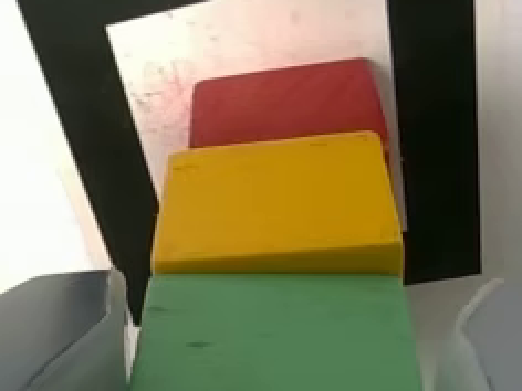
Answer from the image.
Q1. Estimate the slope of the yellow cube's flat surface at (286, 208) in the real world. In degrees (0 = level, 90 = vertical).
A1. 89 degrees

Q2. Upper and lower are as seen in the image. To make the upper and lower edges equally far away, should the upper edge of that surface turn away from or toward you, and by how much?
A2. Turn it 59 degrees toward me

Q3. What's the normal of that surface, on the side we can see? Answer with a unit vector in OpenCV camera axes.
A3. [-0.08, -0.86, -0.51]

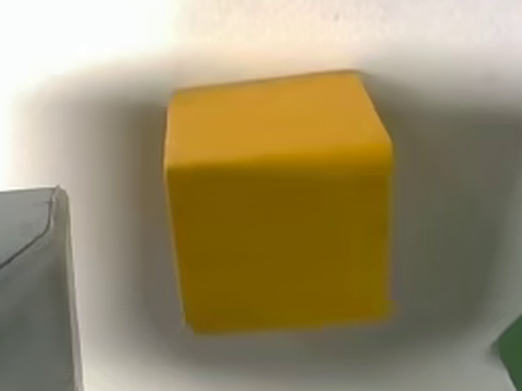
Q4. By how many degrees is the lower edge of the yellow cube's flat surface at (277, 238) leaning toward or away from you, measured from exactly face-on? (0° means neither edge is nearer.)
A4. 30 degrees away

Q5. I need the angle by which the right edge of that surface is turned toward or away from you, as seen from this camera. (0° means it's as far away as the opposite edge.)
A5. 7 degrees away

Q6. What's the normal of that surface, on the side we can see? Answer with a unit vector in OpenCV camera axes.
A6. [0.10, 0.46, -0.88]

